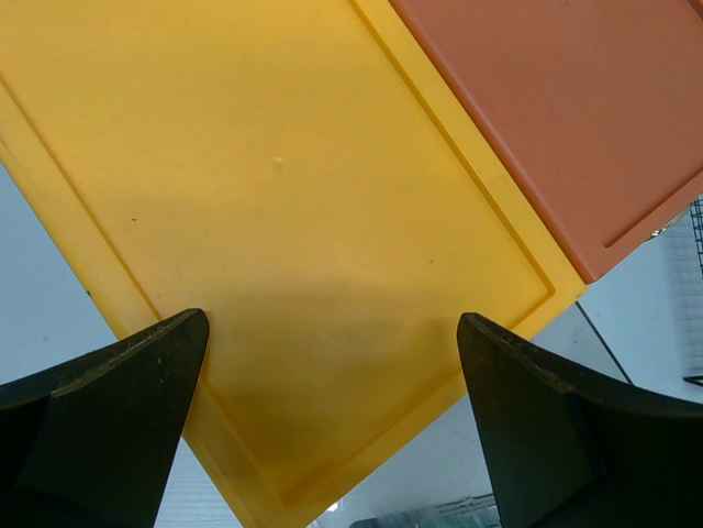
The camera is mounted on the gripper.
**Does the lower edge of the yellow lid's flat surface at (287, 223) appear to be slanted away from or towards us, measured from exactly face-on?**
towards us

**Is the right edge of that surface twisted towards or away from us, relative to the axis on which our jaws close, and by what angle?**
11 deg away from us

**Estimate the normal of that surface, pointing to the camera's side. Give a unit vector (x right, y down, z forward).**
x=0.19, y=-0.19, z=-0.96

